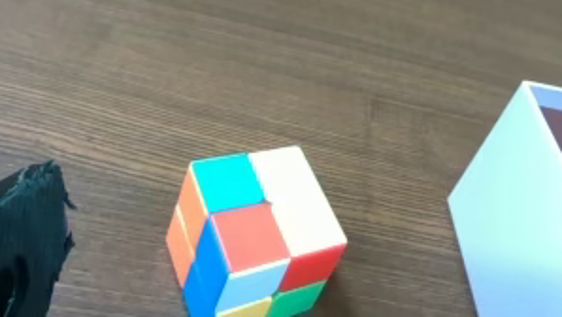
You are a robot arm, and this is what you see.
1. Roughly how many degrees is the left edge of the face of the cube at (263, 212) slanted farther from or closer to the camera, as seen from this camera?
Closer by 18 degrees.
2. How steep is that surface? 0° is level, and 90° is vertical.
1 degree.
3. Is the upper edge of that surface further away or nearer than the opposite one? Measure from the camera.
Further away.
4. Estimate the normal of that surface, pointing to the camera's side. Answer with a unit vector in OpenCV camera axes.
(0.28, -0.63, -0.72)
